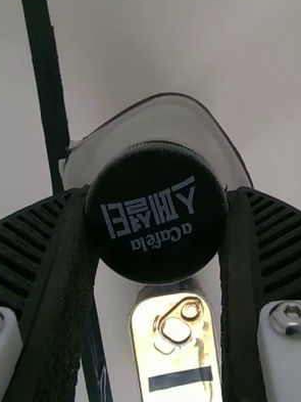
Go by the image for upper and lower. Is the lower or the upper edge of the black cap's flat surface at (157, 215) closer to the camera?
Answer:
Upper
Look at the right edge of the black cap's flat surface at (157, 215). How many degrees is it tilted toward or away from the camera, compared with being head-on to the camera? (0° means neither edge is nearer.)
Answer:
2° toward
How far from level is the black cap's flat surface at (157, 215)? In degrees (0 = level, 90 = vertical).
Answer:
8°
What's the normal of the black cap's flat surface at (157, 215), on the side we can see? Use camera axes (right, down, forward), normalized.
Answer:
[-0.05, 0.25, -0.97]
